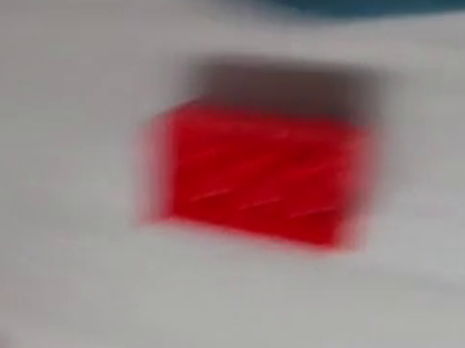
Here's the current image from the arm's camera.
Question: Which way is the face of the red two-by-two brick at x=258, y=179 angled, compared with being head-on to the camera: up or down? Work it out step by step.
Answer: Normal (right, down, forward): (-0.30, 0.26, -0.92)
Result: down

